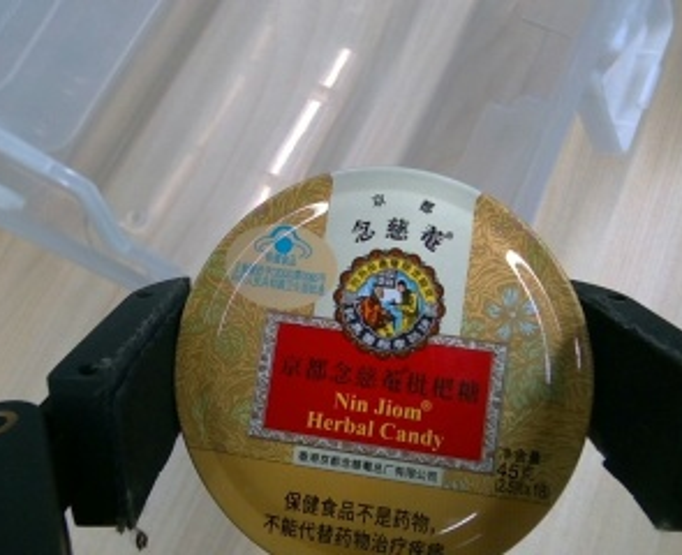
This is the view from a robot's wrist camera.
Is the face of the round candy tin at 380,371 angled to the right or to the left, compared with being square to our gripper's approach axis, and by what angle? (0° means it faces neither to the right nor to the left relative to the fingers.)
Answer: 3 degrees left
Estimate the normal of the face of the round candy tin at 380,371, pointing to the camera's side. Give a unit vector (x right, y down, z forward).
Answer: (-0.02, -0.05, -1.00)
